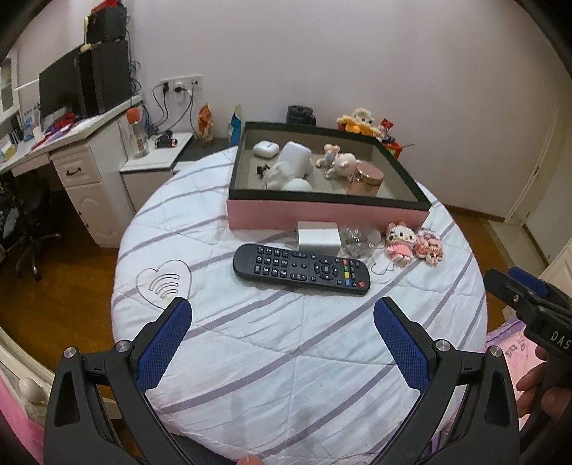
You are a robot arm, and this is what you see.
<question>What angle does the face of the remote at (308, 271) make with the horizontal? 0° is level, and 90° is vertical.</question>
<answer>3°</answer>
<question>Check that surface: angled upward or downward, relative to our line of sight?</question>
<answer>upward</answer>
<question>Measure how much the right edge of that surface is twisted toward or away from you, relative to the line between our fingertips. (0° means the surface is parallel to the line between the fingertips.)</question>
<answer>away from me by 7°</answer>
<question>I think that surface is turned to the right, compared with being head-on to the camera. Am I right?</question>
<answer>yes</answer>
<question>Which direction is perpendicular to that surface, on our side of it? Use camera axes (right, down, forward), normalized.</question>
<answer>(0.16, -0.69, -0.71)</answer>
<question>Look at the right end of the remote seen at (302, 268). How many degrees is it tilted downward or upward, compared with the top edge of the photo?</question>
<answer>downward by 9°</answer>
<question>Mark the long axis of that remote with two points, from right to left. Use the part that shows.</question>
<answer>(371, 279) and (233, 256)</answer>
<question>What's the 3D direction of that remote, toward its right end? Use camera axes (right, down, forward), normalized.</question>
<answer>(0.98, 0.18, 0.04)</answer>
